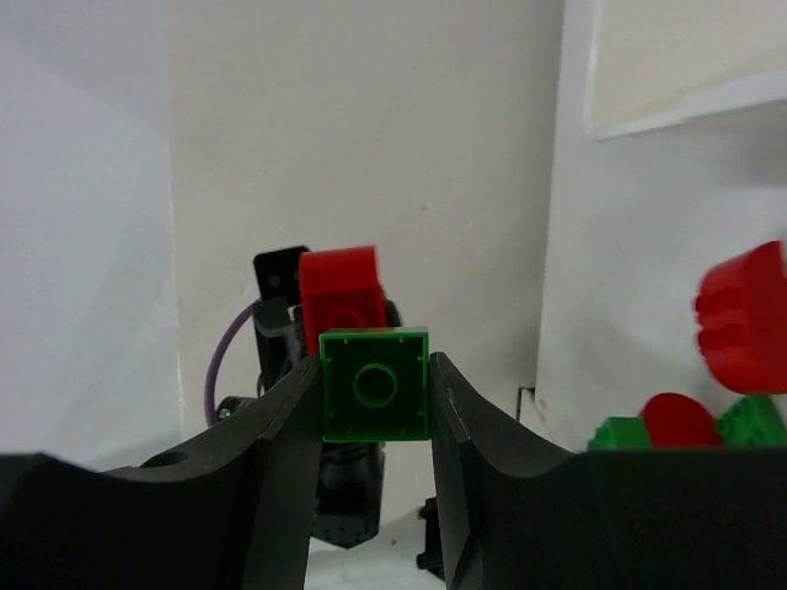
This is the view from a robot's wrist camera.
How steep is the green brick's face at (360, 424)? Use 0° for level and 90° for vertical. 89 degrees
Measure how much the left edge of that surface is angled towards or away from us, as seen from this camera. Away from us by 6 degrees
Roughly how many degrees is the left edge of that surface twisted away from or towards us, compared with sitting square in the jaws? Away from us by 1 degree
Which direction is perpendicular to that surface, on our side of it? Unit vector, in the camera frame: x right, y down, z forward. x=-0.04, y=0.03, z=-1.00
